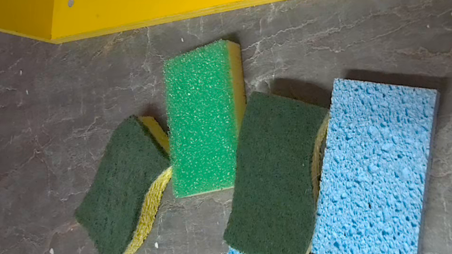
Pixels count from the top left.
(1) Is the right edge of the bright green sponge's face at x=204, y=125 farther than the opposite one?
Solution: no
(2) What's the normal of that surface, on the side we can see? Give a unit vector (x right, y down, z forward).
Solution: (-0.65, -0.04, -0.76)
